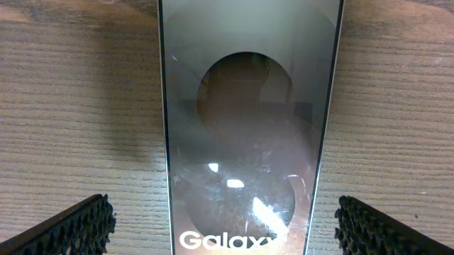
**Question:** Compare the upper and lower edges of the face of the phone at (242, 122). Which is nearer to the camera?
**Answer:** upper

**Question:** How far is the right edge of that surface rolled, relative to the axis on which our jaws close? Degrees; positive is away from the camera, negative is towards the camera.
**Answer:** 1

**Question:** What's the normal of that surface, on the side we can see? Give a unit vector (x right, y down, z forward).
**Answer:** x=0.00, y=0.27, z=-0.96

